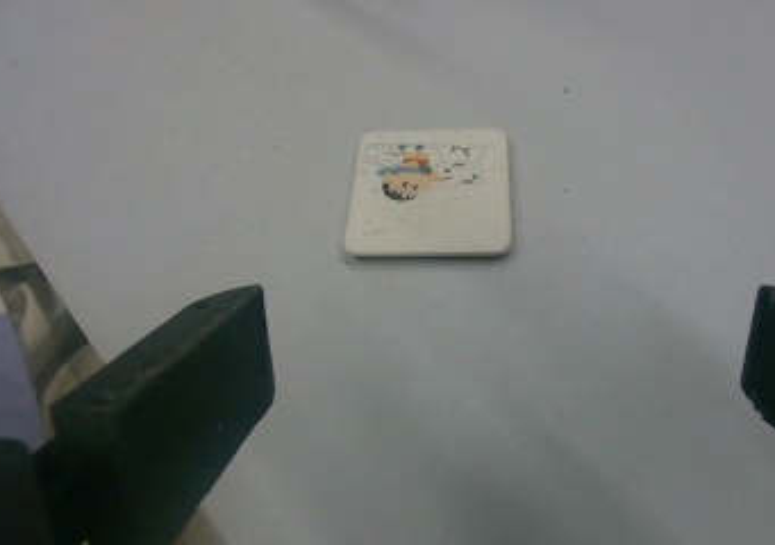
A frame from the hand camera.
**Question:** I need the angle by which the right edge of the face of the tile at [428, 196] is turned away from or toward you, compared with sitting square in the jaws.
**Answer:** 2° toward me.

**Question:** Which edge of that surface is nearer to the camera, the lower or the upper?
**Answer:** The lower edge.

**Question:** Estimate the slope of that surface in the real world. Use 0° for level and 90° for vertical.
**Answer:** 2°.

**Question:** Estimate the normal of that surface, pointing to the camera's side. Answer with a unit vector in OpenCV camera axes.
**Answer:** x=-0.15, y=-0.47, z=-0.87

